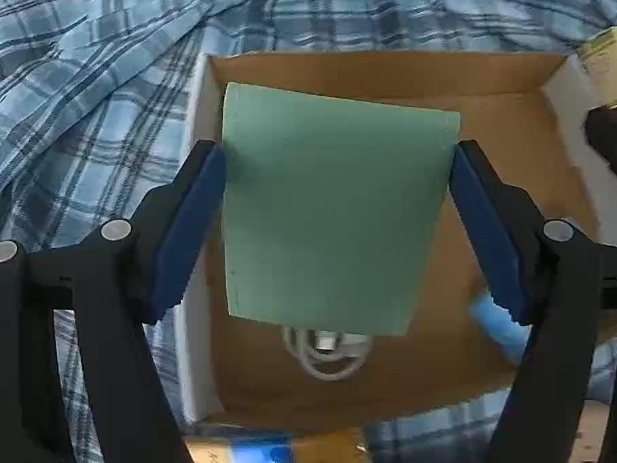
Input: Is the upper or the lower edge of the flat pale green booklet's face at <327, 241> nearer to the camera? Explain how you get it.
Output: Normal (right, down, forward): x=-0.09, y=0.57, z=-0.82
Result: The upper edge.
